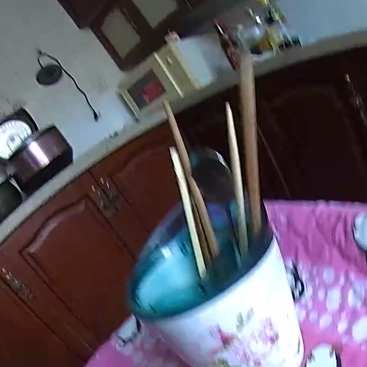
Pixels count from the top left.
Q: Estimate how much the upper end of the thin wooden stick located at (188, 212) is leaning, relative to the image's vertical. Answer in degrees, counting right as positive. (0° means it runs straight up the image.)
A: -13
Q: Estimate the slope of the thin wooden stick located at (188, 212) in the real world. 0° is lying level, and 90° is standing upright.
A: 65 degrees
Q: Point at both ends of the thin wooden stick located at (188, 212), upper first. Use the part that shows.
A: (173, 146) and (204, 278)
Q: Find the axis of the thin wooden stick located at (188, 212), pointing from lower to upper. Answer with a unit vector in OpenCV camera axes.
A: (-0.23, -0.96, 0.15)
